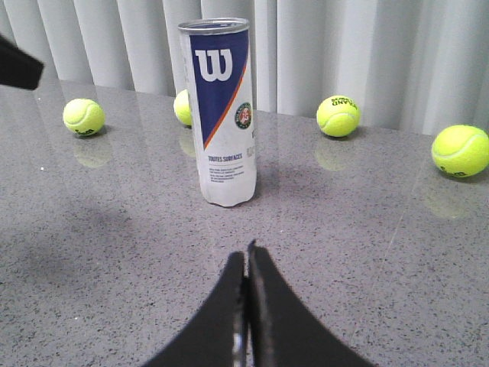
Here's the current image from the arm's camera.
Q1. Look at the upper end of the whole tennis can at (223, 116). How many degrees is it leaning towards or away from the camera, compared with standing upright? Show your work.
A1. Ends: upper (214, 18); lower (231, 206)
Axis, lower to upper (right, down, forward): [-0.05, -0.83, -0.56]
Up: [-0.05, -0.86, -0.51]
Result: 3° towards

